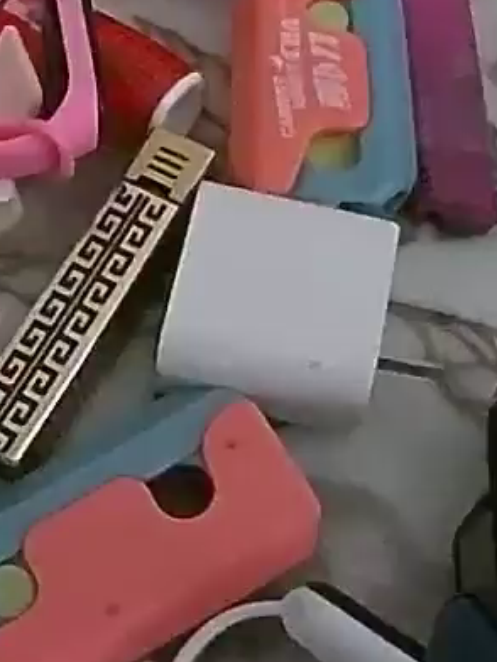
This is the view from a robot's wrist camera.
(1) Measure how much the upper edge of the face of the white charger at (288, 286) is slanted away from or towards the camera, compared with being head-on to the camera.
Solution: Away by 25°.
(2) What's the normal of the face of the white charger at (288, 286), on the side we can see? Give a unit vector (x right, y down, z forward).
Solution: (0.07, -0.37, -0.92)
